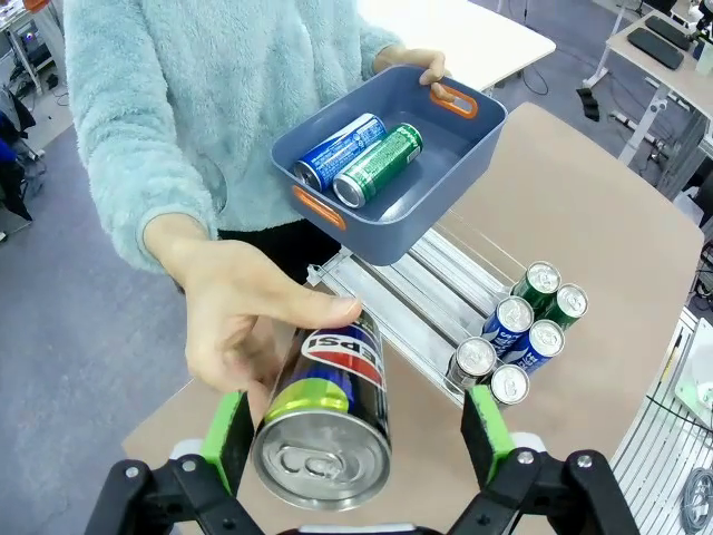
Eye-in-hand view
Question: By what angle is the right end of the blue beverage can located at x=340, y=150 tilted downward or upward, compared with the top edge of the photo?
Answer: Up by 39 degrees

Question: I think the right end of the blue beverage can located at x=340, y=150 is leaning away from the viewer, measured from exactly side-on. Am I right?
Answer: Yes

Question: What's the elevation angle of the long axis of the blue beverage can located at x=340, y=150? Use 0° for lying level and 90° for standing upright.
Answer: 1 degree

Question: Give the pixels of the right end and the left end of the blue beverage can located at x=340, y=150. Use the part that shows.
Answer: x=380, y=119 and x=301, y=183

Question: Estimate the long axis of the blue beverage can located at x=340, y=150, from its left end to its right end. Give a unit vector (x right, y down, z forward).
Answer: [0.65, -0.68, 0.35]

